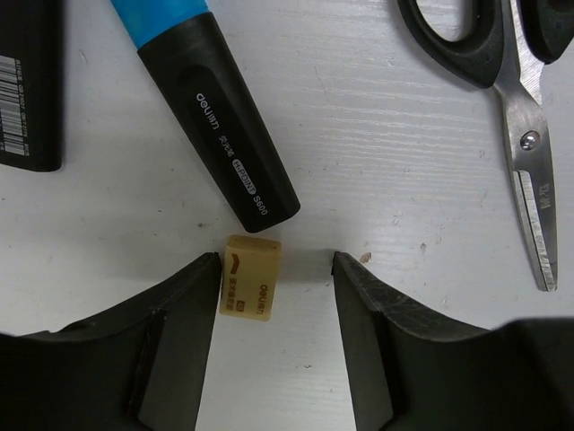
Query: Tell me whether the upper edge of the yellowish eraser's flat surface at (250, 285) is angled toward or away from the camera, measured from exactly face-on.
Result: toward the camera
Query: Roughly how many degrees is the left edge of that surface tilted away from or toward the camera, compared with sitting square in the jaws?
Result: 1° away from the camera
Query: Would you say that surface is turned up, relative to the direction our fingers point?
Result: yes
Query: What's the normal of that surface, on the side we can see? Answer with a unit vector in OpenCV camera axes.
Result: [-0.02, 0.33, -0.95]
